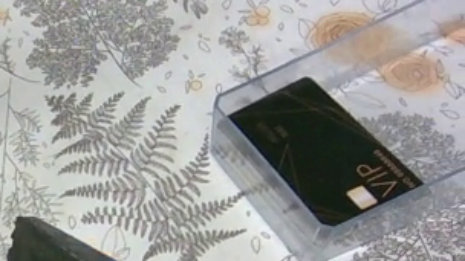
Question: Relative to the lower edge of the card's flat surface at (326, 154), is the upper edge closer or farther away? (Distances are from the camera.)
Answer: farther away

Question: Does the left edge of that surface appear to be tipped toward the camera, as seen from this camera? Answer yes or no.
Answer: yes

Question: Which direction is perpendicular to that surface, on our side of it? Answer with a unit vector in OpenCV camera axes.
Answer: x=0.08, y=-0.49, z=-0.87

